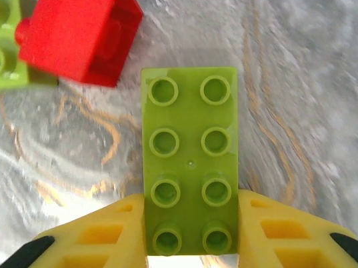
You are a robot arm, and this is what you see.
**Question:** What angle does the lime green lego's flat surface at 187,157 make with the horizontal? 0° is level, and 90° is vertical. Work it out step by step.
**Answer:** Normal (right, down, forward): x=-0.03, y=0.13, z=-0.99
Up: x=-0.05, y=0.13, z=-0.99
Result: 1 degree.

